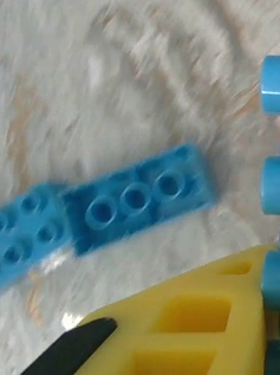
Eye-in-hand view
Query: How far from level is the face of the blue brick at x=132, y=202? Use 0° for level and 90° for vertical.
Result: 2°
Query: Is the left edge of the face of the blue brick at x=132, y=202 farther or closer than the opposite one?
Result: farther
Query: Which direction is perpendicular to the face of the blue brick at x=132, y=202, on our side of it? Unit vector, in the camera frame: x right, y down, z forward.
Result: (-0.35, -0.05, -0.94)
